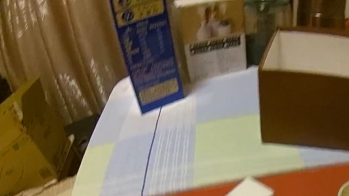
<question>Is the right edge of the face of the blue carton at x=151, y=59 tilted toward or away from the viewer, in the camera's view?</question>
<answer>Away</answer>
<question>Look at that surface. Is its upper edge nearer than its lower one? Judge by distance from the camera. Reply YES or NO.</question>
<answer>YES</answer>
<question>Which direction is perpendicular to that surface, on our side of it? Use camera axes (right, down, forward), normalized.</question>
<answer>(0.25, 0.39, -0.89)</answer>
